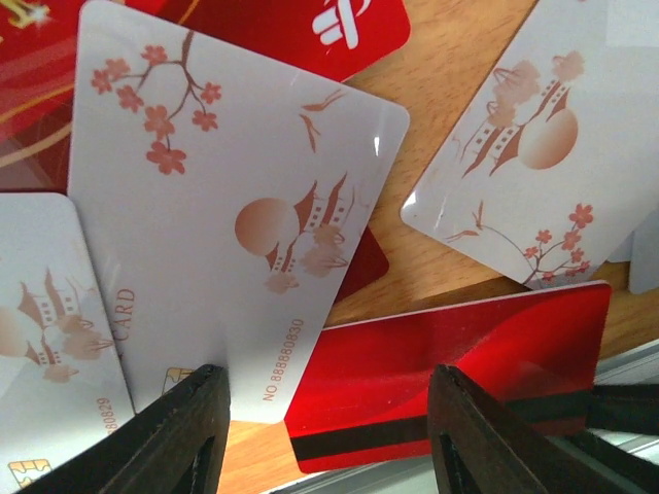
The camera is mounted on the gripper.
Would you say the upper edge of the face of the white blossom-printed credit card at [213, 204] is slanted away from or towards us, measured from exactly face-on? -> towards us
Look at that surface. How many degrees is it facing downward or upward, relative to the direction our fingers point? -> downward by 3°
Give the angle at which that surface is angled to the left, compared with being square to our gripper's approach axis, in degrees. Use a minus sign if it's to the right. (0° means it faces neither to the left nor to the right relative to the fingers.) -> -12
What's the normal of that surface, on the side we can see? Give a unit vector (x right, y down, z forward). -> (0.19, 0.48, -0.86)
